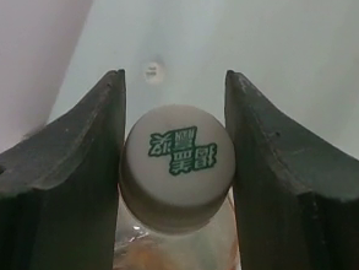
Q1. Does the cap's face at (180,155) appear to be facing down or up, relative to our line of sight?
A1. up

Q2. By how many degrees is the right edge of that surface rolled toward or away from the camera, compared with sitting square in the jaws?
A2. away from the camera by 2°

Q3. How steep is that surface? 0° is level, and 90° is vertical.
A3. 48°

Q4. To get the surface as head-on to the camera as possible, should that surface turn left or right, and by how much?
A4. turn it left by 1°

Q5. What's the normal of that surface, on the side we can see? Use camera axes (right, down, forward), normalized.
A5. x=0.02, y=-0.50, z=-0.87

